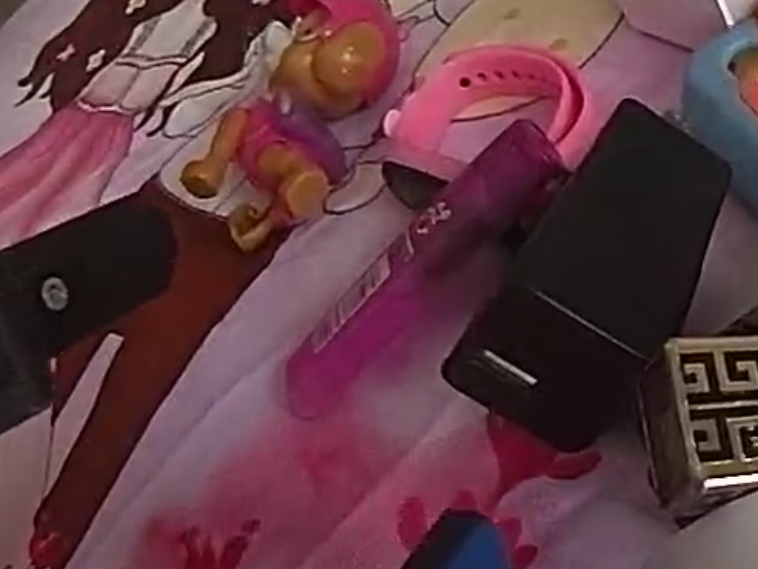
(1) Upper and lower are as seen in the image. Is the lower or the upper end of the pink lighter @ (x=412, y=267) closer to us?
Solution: the upper end
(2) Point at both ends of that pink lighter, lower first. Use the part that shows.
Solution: (x=288, y=408) and (x=543, y=131)
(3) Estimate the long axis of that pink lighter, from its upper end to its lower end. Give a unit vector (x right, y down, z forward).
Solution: x=-0.63, y=0.67, z=0.39
